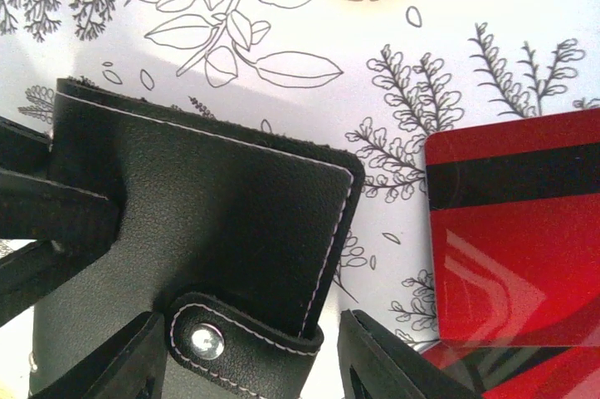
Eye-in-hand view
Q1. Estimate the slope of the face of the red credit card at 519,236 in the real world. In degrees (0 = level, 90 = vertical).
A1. 2°

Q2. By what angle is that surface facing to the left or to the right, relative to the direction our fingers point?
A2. 13° to the left

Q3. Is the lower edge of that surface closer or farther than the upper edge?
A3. Farther

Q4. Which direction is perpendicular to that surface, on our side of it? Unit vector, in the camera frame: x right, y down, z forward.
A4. (-0.12, 0.21, -0.97)

